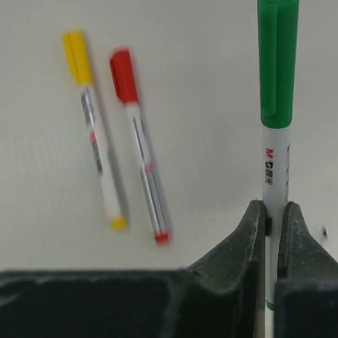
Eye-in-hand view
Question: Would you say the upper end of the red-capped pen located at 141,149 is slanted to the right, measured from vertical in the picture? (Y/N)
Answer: N

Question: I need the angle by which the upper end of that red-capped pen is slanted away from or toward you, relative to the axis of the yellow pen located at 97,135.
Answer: 0°.

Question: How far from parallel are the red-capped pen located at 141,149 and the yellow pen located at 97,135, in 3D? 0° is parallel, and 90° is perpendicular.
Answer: 0°.

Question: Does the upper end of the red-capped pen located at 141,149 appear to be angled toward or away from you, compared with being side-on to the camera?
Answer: Away.

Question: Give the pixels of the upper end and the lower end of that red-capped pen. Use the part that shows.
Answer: 118,48 and 164,244

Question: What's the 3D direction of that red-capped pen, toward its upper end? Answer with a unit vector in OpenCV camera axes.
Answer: (-0.22, -0.97, 0.13)

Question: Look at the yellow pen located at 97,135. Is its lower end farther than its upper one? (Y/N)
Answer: N

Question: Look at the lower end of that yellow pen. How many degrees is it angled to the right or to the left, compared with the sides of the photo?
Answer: 13° right.

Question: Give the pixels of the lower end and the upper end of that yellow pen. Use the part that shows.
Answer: 119,230 and 72,31

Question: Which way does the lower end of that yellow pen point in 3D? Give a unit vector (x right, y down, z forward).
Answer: (0.23, 0.97, -0.13)

